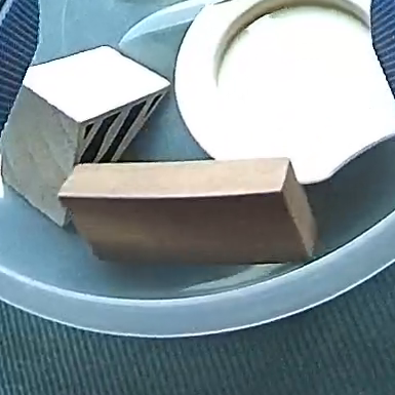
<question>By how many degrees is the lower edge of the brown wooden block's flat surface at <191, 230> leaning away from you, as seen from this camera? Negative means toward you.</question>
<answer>50</answer>
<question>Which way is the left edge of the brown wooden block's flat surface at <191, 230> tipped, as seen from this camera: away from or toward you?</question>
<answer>away</answer>
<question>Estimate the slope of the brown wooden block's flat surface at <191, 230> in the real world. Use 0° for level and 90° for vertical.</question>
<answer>60 degrees</answer>
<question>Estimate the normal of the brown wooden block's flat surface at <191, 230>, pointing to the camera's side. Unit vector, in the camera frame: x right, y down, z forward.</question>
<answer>[-0.13, 0.73, -0.67]</answer>
